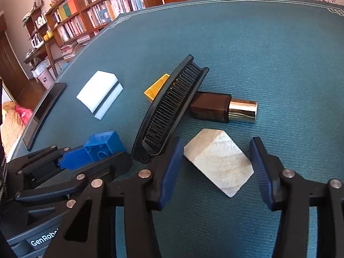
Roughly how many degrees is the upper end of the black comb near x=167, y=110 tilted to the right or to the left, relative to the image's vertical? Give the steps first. Ends: upper x=198, y=59; lower x=139, y=162
Result: 30 deg right.
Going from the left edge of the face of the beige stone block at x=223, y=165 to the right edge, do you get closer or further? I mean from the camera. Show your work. Normal (right, down, forward): x=0.10, y=0.00, z=-1.00
Result: Further.
